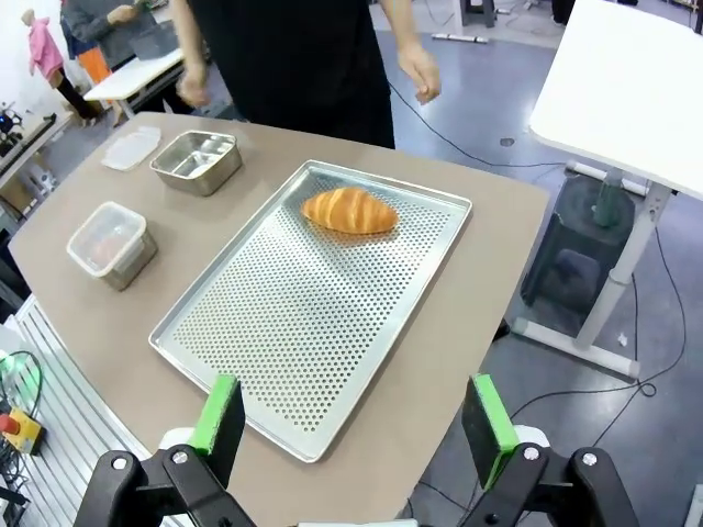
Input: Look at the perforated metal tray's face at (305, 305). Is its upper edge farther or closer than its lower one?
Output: farther
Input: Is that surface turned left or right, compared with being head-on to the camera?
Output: left
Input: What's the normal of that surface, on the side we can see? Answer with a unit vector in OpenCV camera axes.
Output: [-0.20, -0.61, -0.77]
